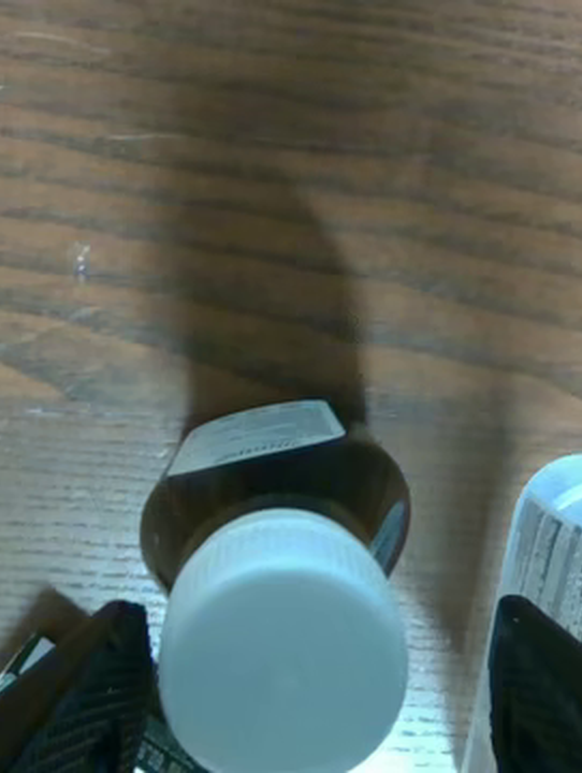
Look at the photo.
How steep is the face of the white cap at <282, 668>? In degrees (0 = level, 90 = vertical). 4°.
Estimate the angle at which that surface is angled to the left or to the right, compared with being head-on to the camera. 1° to the left.
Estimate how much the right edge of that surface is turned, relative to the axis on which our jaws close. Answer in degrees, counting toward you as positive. 0
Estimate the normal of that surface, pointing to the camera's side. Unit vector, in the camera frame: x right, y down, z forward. (-0.01, 0.06, -1.00)
